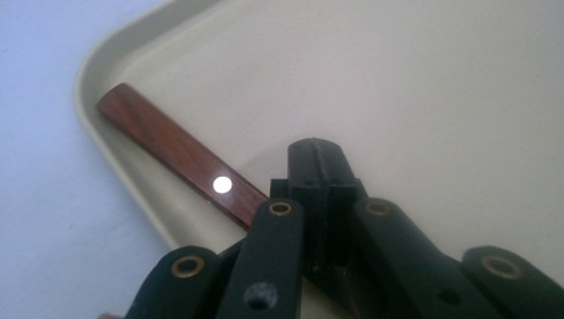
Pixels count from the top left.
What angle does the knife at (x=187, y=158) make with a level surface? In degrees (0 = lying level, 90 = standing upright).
2 degrees.
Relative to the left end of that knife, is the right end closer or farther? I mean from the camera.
Closer.
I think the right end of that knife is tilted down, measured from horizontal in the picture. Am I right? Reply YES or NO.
YES
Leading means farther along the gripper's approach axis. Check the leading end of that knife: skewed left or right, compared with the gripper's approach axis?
Left.
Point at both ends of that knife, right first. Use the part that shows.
(x=258, y=215) and (x=106, y=93)
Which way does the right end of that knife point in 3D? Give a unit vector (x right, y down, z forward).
x=0.79, y=0.59, z=-0.15
